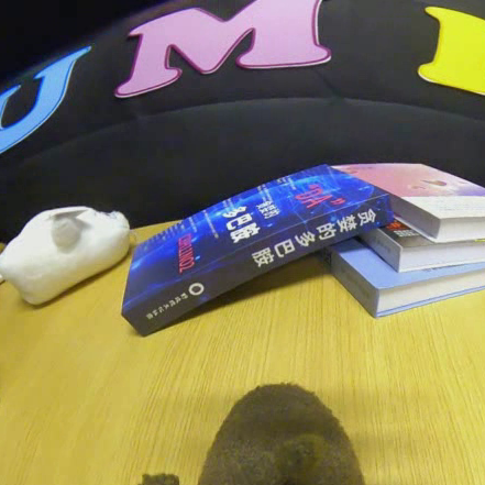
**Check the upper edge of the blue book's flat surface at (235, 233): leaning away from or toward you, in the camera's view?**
Away

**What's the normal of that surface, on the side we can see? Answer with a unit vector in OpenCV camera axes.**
x=-0.43, y=-0.78, z=-0.45

